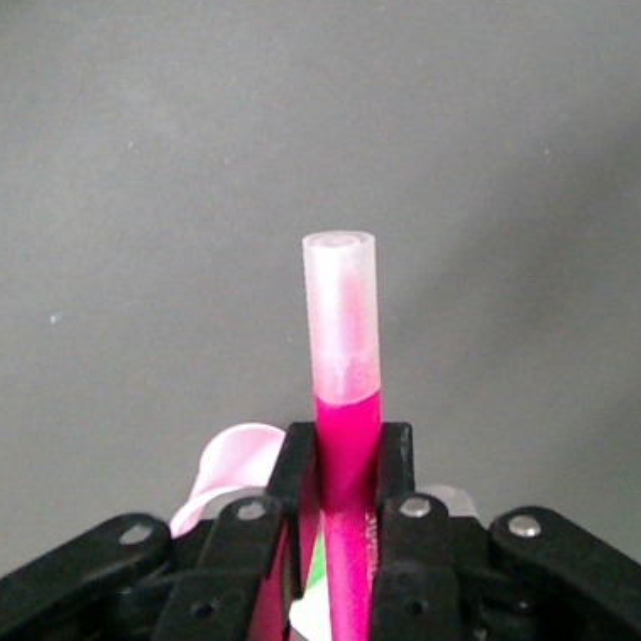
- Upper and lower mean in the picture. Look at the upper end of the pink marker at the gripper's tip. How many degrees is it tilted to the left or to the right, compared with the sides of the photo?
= left by 2 deg
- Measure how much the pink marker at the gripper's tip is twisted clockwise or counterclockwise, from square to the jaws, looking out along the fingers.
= 0 deg
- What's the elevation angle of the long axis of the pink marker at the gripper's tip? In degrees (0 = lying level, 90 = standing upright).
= 1 deg
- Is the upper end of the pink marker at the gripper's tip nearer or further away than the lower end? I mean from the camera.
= nearer
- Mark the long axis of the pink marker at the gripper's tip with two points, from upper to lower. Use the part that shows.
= (338,231) and (355,640)
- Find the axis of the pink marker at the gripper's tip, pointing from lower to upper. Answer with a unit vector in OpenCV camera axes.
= (-0.05, -0.96, -0.26)
